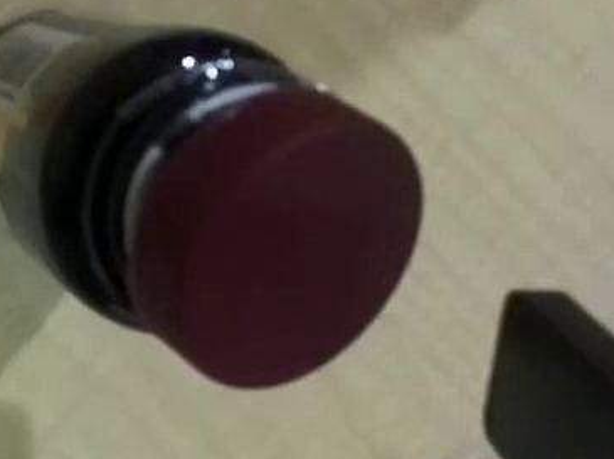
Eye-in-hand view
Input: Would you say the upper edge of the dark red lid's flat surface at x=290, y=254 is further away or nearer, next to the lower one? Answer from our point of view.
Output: nearer
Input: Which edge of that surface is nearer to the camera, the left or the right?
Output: the left edge
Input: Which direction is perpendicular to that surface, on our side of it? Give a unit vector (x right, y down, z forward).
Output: (0.55, 0.34, -0.76)
